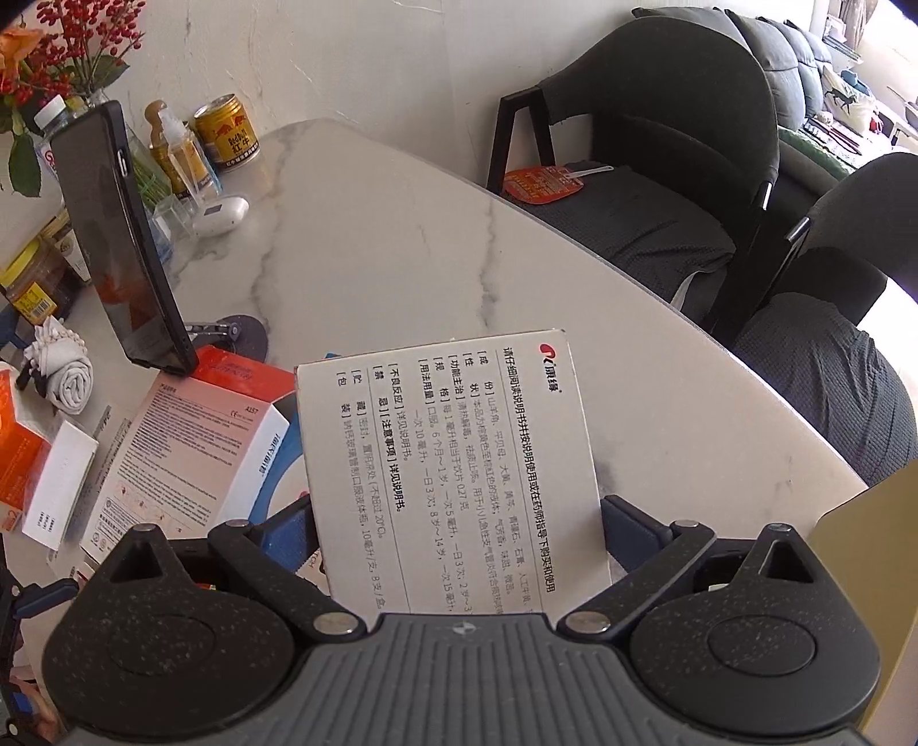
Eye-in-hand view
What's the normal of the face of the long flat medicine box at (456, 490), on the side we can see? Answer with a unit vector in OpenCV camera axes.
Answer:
x=0.16, y=-0.27, z=-0.95
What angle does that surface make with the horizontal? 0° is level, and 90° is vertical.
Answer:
22 degrees
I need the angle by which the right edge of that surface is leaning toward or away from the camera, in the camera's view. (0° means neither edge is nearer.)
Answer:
away by 9 degrees
